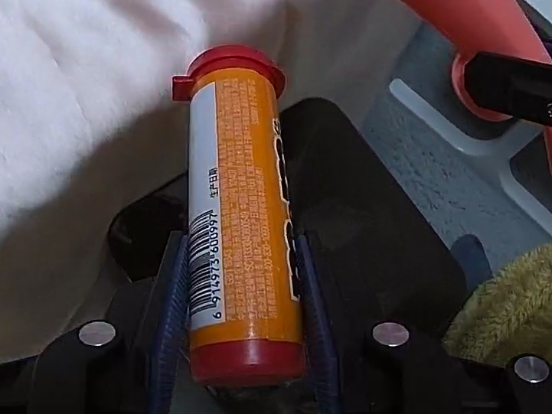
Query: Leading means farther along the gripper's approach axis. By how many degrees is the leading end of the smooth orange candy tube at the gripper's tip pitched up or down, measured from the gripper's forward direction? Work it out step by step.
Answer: Ends: upper 231,45; lower 248,387
Axis, lower to upper (right, down, forward): (-0.09, -0.85, 0.52)
Fingers: (-0.07, -0.42, 0.90)
Result: Up by 33 deg.
